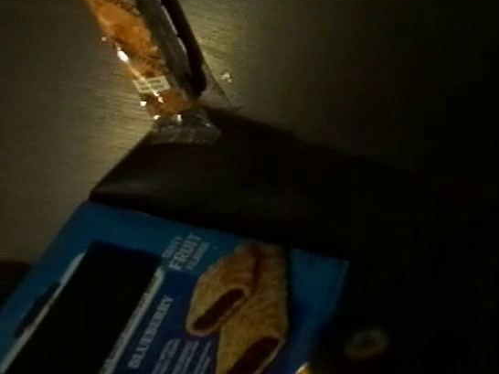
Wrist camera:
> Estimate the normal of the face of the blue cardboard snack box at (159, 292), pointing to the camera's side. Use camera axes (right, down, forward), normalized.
(0.09, -0.57, -0.82)
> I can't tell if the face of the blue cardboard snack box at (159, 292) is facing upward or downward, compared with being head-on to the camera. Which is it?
up
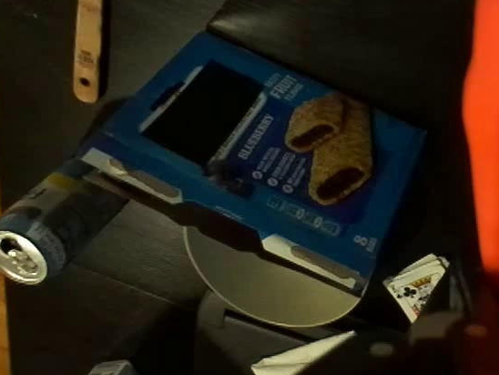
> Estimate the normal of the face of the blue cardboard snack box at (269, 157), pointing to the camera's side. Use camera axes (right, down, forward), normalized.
(0.16, -0.64, -0.75)
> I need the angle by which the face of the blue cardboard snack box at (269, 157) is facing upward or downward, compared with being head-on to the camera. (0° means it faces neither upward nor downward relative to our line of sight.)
up by 43 deg
